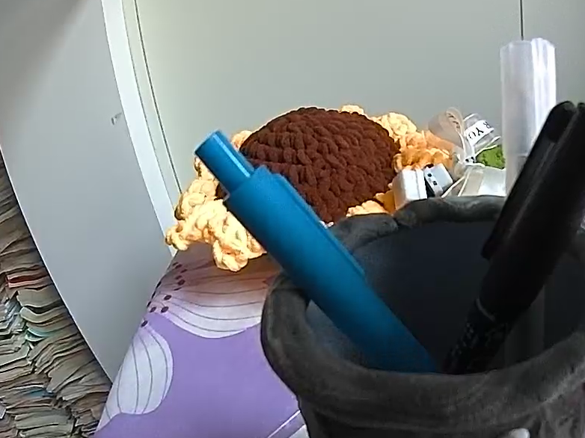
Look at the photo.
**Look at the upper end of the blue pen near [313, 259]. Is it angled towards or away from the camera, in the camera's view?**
Towards the camera.

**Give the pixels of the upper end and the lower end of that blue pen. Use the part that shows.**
[208, 135] and [423, 382]

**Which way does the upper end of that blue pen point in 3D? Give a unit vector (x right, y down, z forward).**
[-0.64, -0.75, -0.15]

